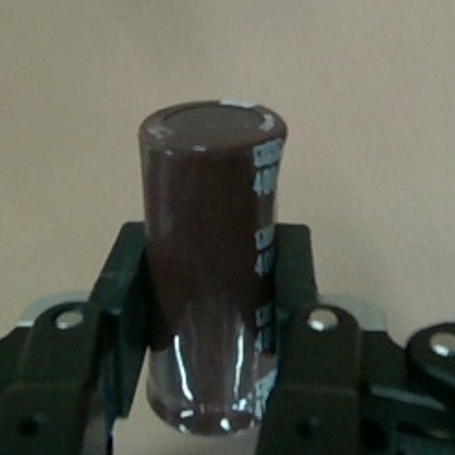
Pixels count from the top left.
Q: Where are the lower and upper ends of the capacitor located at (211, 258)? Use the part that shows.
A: (216, 436) and (207, 101)
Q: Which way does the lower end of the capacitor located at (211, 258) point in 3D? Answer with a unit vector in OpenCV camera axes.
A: x=0.03, y=0.92, z=0.39
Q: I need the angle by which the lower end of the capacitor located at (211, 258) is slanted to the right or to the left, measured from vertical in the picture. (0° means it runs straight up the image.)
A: 1° to the right
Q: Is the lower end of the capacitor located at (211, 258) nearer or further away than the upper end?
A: further away
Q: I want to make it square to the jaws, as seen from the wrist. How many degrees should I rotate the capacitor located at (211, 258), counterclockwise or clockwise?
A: 0°
